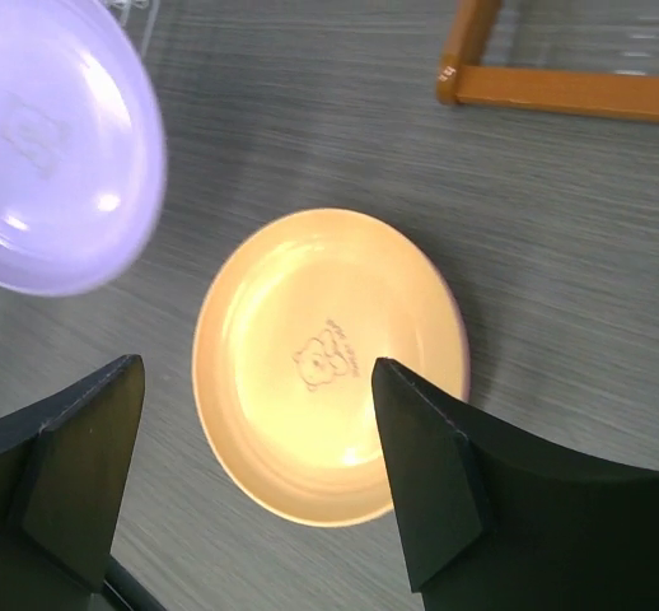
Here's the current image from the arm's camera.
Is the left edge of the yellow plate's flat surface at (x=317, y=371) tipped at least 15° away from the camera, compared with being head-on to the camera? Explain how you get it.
Normal (right, down, forward): x=-0.43, y=-0.04, z=-0.90
Result: Yes
